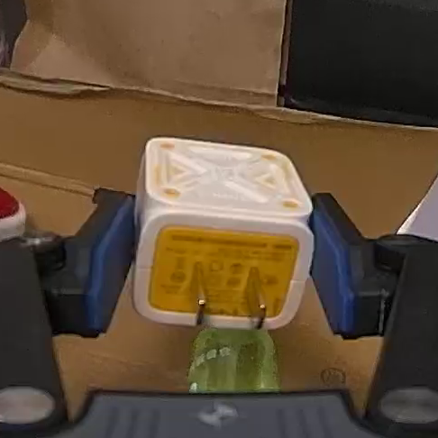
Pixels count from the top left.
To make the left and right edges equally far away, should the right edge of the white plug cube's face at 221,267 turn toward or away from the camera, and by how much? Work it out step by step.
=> Normal (right, down, forward): (0.11, 0.39, -0.92)
Result: Turn it 7° toward the camera.
